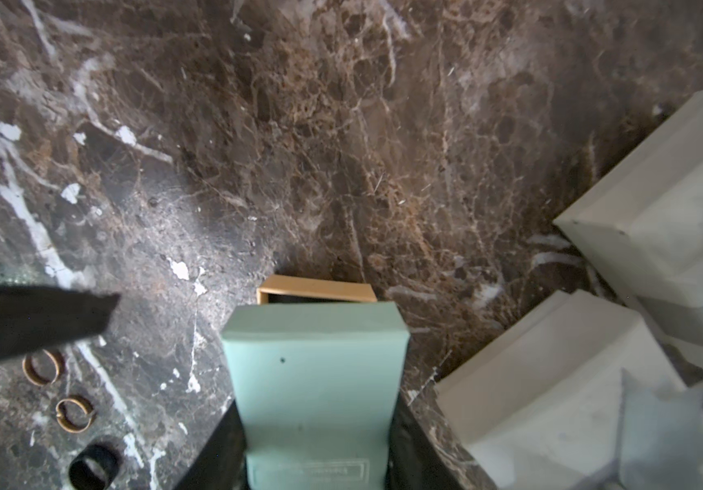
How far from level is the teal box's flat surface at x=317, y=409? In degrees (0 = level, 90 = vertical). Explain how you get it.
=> Normal (right, down, forward): (0.13, 0.21, -0.97)
Up: (0.08, 0.14, -0.99)
Result: 5°
